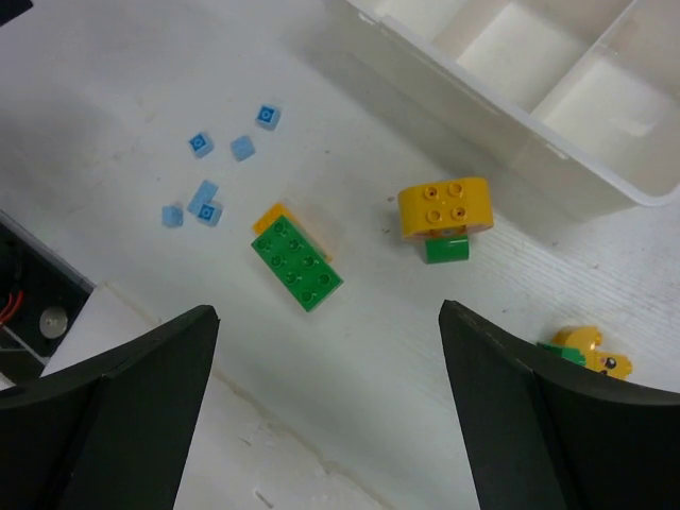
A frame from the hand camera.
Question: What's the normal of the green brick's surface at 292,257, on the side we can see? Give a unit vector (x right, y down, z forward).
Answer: x=-0.23, y=-0.11, z=-0.97

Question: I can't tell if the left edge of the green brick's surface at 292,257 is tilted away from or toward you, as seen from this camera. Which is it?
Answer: Away.

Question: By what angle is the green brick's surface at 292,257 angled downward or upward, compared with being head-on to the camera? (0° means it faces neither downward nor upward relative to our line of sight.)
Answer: 6 degrees up.

